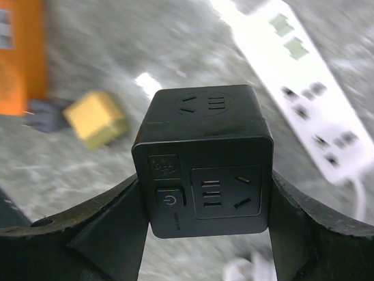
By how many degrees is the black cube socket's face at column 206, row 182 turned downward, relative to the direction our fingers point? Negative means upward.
-21
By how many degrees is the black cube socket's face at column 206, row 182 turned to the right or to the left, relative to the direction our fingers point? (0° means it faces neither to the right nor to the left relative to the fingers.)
2 deg to the right
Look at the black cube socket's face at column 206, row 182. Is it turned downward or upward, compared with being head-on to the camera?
downward
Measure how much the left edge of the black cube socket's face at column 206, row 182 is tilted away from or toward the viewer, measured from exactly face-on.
1 deg away from the viewer
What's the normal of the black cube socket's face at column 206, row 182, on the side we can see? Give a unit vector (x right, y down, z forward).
[-0.08, 0.49, -0.87]
